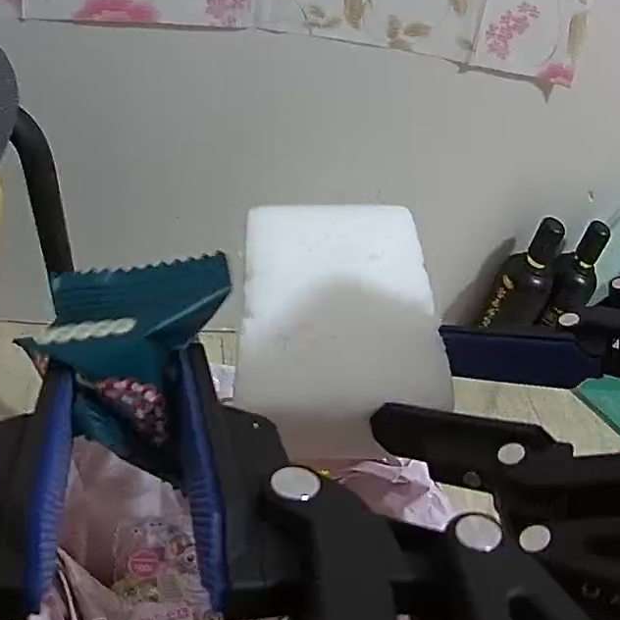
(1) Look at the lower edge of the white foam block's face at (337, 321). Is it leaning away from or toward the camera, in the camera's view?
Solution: toward
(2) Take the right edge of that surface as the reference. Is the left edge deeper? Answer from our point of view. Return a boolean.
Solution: false
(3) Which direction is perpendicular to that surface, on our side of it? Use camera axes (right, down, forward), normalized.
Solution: (0.12, -0.66, -0.74)
